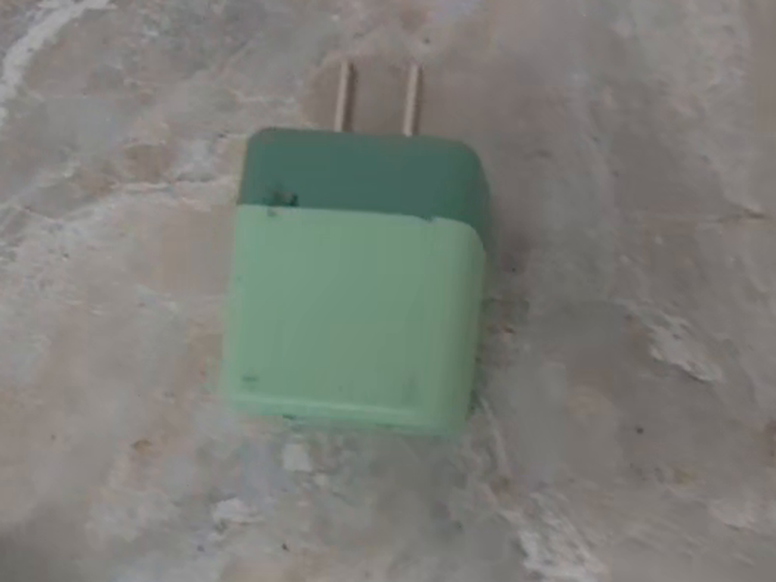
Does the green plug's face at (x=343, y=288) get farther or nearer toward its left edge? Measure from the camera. Farther
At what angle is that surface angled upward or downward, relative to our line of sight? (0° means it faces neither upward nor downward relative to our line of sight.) 11° upward
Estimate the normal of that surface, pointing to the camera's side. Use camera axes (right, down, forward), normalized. x=-0.22, y=-0.18, z=-0.96
